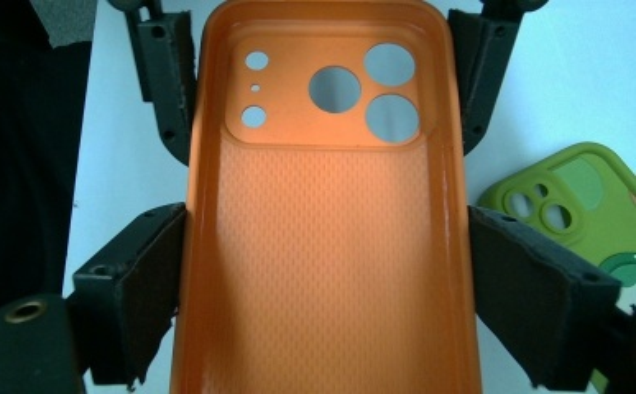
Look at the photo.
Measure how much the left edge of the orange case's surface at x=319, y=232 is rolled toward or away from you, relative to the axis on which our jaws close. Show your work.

Normal (right, down, forward): [0.08, -0.23, -0.97]
Line between the fingertips: [1.00, 0.01, 0.09]
Result: away by 1°

